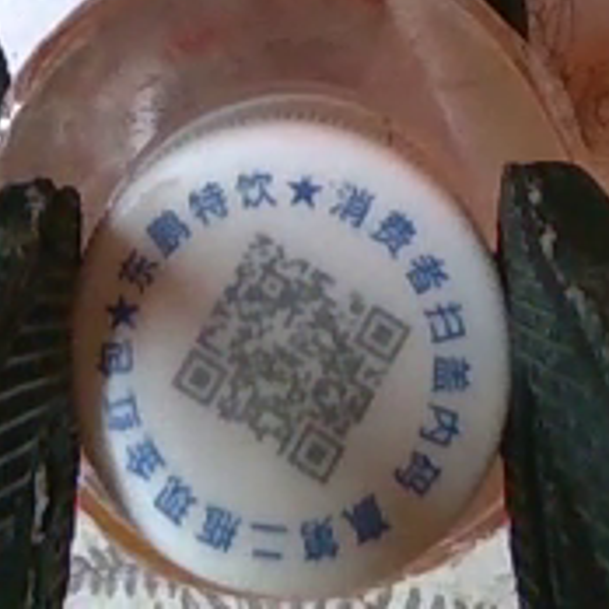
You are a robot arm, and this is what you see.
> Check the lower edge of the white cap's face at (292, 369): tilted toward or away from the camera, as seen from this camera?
Away.
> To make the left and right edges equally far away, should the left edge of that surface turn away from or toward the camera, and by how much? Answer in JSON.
{"turn": "toward", "degrees": 1}
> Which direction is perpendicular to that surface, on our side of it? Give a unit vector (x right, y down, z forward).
x=0.00, y=0.33, z=-0.95
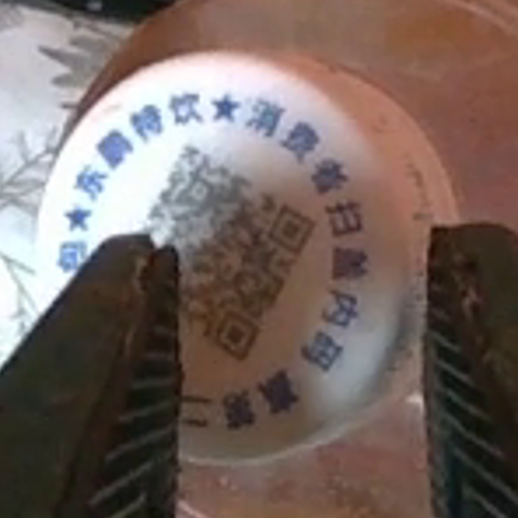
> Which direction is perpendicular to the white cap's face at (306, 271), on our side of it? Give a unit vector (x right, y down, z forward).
x=-0.11, y=0.11, z=-0.99
